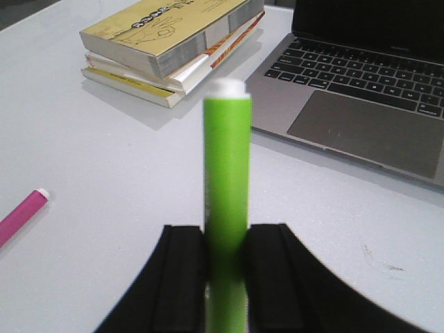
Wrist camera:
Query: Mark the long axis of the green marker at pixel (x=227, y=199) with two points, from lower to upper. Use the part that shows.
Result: (x=226, y=332) and (x=228, y=78)
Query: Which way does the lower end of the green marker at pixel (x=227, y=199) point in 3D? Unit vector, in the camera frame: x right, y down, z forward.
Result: x=0.00, y=0.95, z=0.30
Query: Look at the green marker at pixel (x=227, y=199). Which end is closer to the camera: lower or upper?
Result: upper
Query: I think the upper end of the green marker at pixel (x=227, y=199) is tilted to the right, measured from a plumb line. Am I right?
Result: yes
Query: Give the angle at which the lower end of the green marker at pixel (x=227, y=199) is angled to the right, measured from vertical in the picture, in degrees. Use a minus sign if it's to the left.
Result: 0
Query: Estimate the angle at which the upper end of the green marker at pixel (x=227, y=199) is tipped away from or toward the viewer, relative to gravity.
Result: 31 degrees away
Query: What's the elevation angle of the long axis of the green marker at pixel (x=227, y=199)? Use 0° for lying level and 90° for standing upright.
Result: 58 degrees
